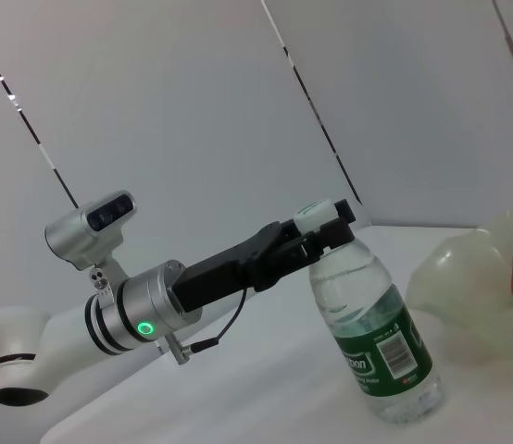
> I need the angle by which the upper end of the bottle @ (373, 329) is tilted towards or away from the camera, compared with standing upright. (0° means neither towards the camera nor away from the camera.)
Away by 7°
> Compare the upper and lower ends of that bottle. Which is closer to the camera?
Upper
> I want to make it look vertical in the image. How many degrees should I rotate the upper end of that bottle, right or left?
Turn it right by 24°
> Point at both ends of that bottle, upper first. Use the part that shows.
(336, 247) and (415, 421)
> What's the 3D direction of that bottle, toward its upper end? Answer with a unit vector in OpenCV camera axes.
(-0.41, -0.91, -0.07)
